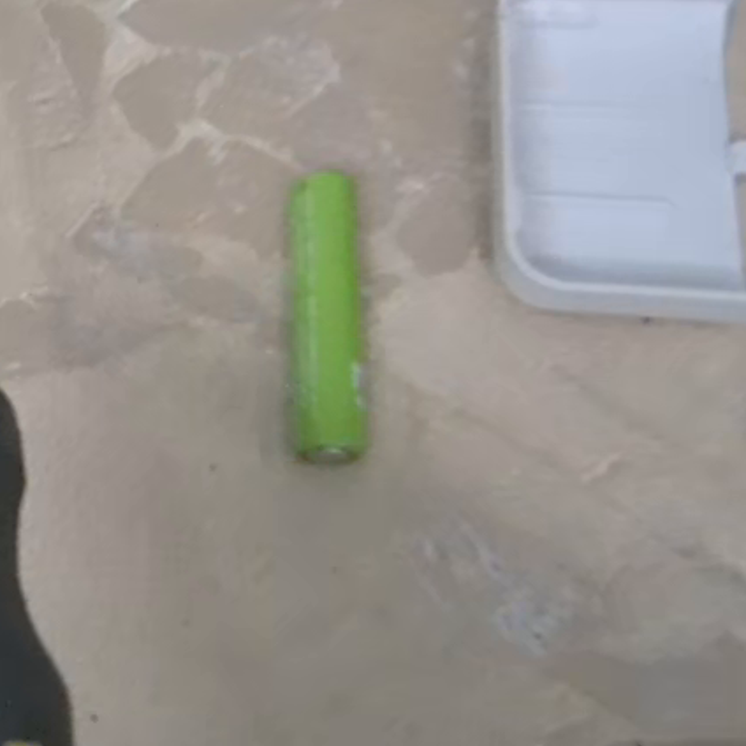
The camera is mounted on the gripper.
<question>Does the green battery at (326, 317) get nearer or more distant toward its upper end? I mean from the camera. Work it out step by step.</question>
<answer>Ends: upper (322, 171); lower (330, 463)
Axis, lower to upper (right, down, forward): (-0.04, -0.94, 0.33)
Result: more distant</answer>
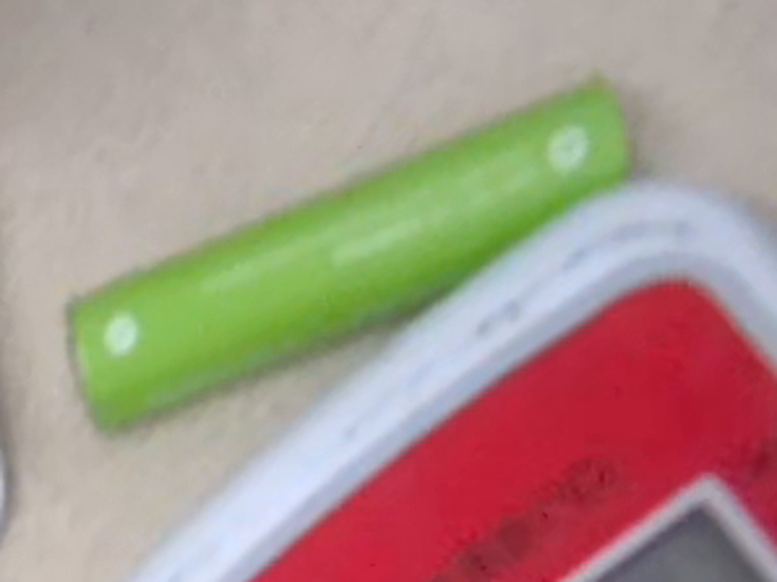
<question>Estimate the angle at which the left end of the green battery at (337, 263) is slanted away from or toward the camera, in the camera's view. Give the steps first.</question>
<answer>Ends: left (80, 382); right (627, 128)
Axis, right to left (right, down, forward): (-0.94, 0.32, -0.14)
Result: 7 deg toward</answer>
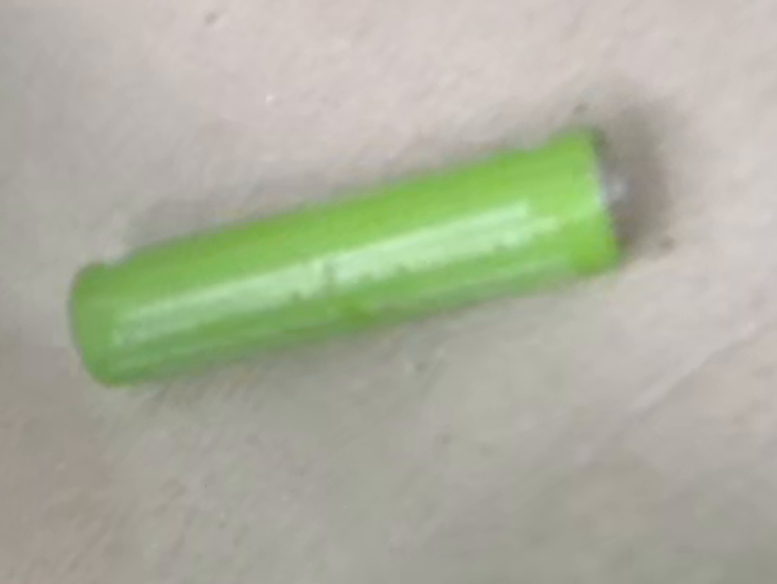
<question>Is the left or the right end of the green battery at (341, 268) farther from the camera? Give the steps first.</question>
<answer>Ends: right (628, 190); left (73, 341)
Axis, left to right (right, down, forward): (0.94, -0.23, -0.26)
Result: left</answer>
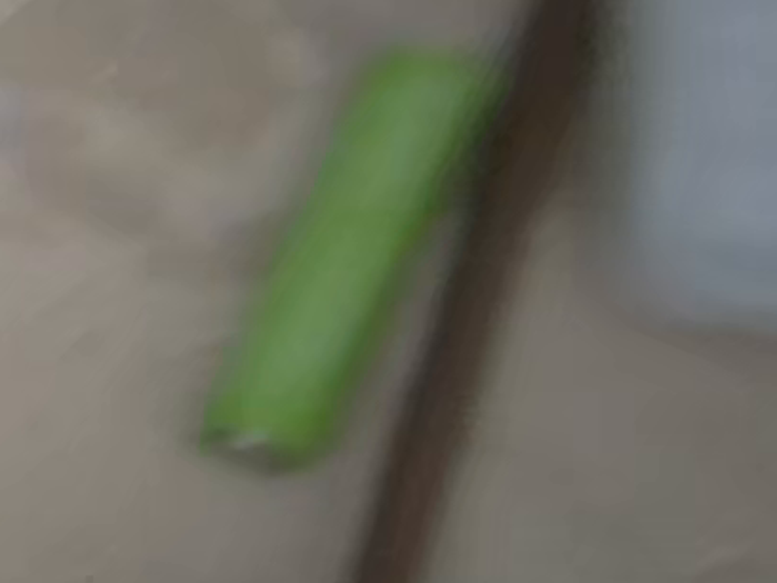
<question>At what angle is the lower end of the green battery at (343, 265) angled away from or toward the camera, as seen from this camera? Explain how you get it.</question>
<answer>Ends: lower (245, 460); upper (452, 51)
Axis, upper to lower (right, down, forward): (-0.31, 0.84, -0.45)
Result: 28 deg toward</answer>
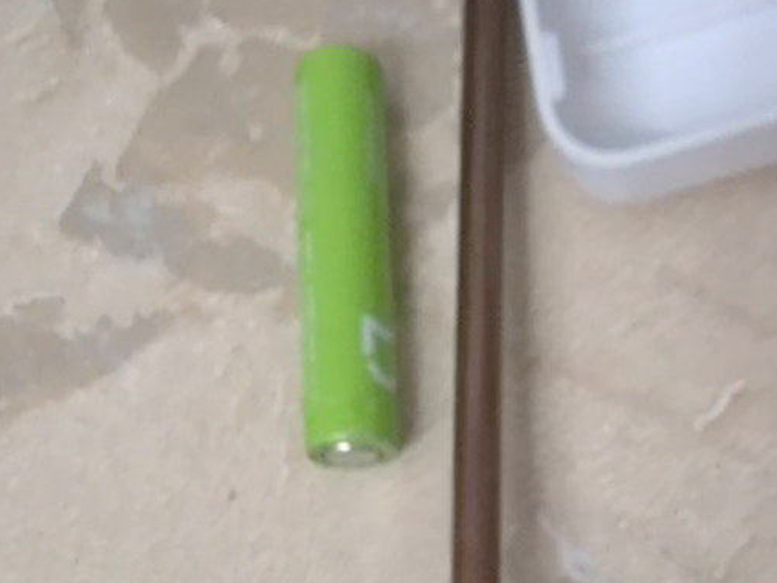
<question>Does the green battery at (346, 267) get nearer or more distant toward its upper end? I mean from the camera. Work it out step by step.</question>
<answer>Ends: upper (339, 47); lower (353, 466)
Axis, lower to upper (right, down, forward): (-0.03, -0.91, 0.42)
Result: more distant</answer>
